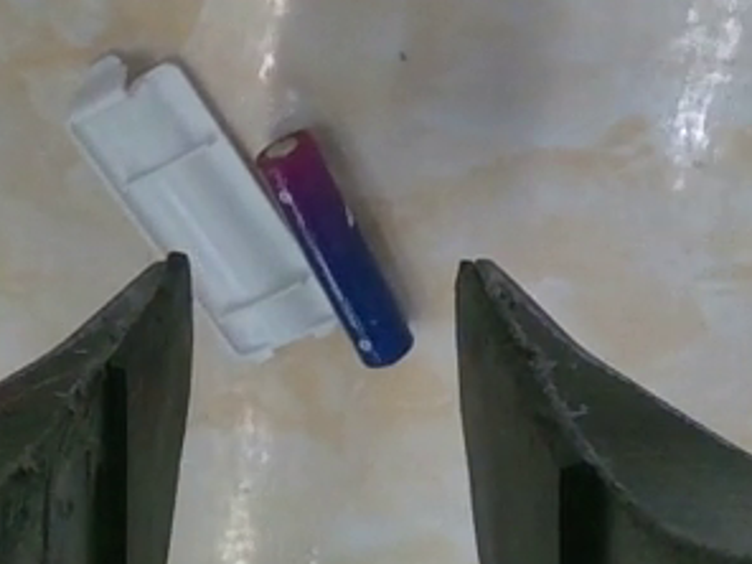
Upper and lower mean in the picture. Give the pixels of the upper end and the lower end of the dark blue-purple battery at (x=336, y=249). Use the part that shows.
(x=276, y=140) and (x=396, y=360)
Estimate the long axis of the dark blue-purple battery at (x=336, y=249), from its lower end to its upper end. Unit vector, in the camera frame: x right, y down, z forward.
[-0.44, -0.81, -0.38]
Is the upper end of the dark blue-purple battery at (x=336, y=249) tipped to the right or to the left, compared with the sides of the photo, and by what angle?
Left by 29°.
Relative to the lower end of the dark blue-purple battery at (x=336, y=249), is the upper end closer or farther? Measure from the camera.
Closer.
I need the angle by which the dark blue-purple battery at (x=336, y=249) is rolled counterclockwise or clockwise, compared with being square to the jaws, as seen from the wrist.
CCW by 32°.
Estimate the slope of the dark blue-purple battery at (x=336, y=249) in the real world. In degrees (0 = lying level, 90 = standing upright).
5°.
